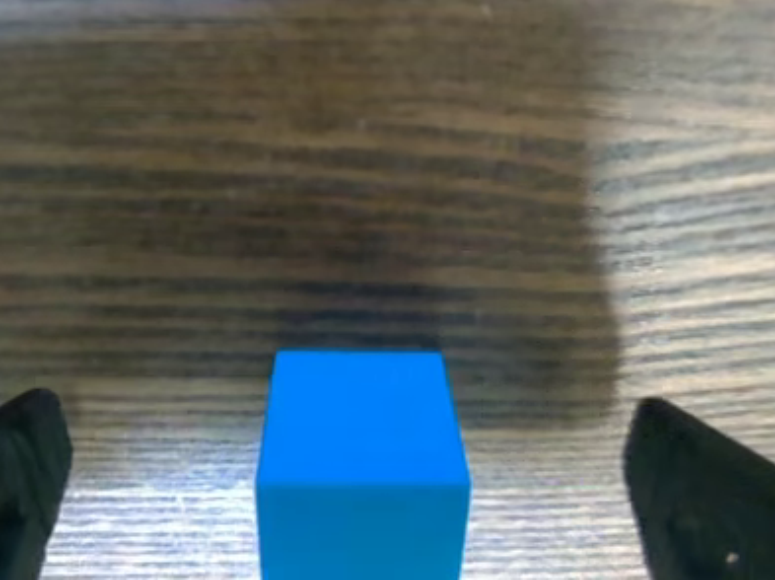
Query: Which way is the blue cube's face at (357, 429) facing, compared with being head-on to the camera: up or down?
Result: Up
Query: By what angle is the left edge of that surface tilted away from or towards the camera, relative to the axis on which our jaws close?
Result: 0°
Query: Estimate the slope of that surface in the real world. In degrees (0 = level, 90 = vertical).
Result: 88°
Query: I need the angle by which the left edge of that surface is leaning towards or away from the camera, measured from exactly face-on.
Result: Towards by 2°
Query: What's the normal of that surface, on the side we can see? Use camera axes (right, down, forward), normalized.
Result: (0.05, -0.86, -0.51)
